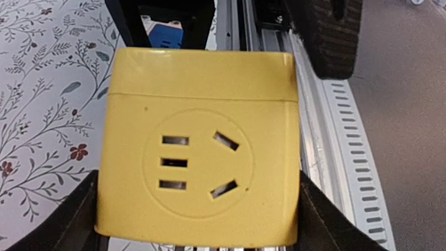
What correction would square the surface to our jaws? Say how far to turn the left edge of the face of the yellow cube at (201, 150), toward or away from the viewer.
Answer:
Turn it 3° toward the viewer
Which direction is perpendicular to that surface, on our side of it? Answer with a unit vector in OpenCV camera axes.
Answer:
[0.04, -0.11, -0.99]
